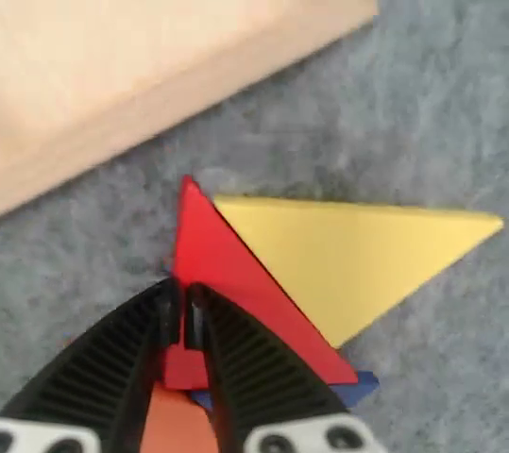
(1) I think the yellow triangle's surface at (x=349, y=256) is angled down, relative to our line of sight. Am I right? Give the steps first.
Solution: Normal (right, down, forward): x=0.26, y=0.42, z=-0.87
Result: Yes
